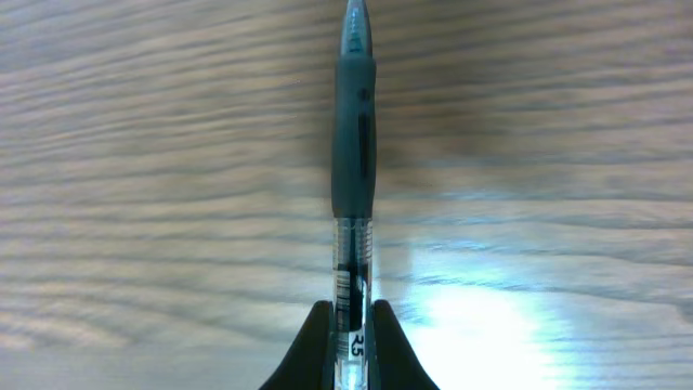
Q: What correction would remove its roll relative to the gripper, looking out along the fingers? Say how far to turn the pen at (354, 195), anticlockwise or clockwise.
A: Turn it anticlockwise by 1 degree.
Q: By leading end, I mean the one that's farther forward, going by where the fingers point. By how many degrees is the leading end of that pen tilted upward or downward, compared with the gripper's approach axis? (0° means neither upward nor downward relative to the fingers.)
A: Upward by 63 degrees.
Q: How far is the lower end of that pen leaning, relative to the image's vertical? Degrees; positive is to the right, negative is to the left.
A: -1
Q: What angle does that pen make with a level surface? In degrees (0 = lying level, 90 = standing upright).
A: 10 degrees.
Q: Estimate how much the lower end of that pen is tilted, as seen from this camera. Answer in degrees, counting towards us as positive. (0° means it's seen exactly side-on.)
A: 1
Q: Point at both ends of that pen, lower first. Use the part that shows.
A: (349, 389) and (358, 0)
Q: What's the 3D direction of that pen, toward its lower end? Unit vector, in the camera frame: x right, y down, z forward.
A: (-0.02, 1.00, -0.02)
